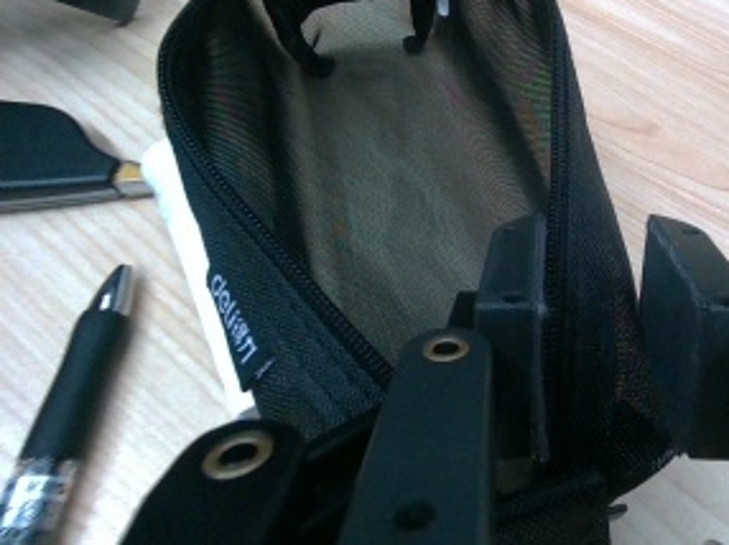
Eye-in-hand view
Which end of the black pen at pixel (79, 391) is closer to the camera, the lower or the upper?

the lower end

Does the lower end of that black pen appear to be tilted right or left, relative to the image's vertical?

left

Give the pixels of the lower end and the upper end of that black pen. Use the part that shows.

(22, 542) and (123, 265)

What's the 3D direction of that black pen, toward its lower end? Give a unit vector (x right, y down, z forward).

[-0.05, 0.87, -0.50]

